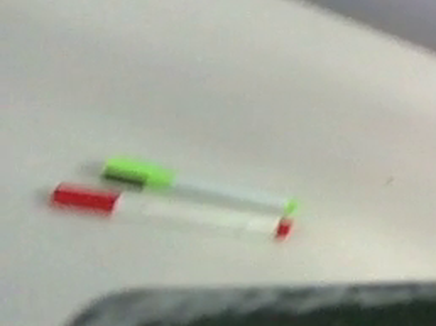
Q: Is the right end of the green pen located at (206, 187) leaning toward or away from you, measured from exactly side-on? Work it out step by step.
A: Ends: right (297, 208); left (103, 165)
Axis, left to right (right, down, forward): (0.93, 0.29, -0.20)
Result: Toward.
